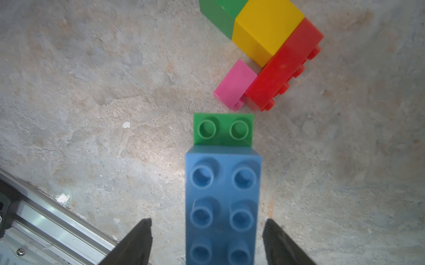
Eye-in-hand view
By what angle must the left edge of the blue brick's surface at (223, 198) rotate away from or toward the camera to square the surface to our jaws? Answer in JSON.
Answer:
{"turn": "toward", "degrees": 3}
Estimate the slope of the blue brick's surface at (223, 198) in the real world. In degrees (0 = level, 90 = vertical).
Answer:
3°
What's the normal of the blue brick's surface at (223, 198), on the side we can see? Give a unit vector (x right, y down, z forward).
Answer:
(-0.03, 0.05, -1.00)
